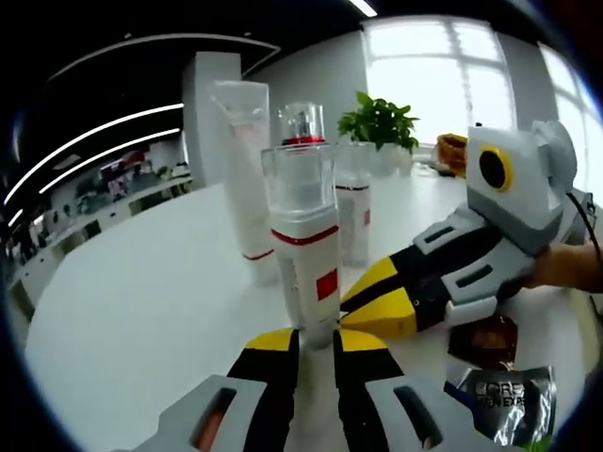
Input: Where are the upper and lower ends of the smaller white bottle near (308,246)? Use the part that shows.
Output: (301,144) and (316,348)
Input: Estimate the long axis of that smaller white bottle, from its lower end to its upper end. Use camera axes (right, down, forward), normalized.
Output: [-0.08, -0.94, -0.33]
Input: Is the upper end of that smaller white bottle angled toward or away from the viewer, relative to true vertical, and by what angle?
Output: 3 degrees away
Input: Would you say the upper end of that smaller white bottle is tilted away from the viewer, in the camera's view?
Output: no
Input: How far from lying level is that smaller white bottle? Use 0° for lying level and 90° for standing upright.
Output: 86 degrees
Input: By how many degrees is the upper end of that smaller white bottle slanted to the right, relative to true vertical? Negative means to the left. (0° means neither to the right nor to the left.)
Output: 1
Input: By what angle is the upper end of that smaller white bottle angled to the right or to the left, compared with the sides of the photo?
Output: 4 degrees left
